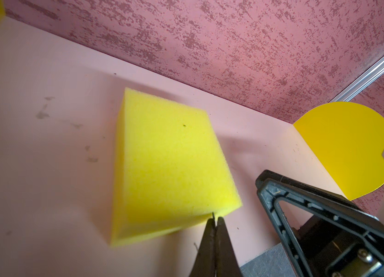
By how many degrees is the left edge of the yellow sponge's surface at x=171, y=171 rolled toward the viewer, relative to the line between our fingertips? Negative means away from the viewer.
33
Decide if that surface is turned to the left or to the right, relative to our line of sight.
to the right
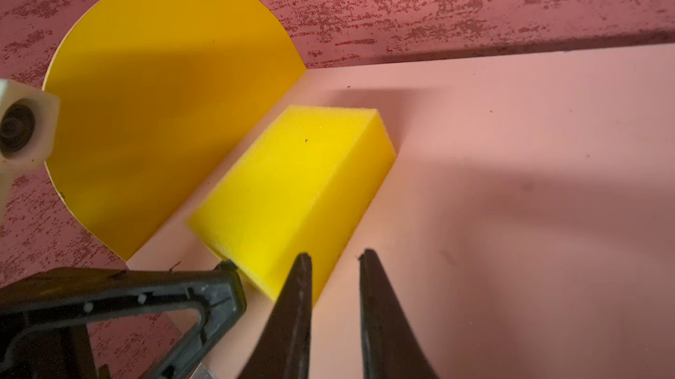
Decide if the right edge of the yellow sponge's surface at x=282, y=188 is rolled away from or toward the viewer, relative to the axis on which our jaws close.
toward the viewer
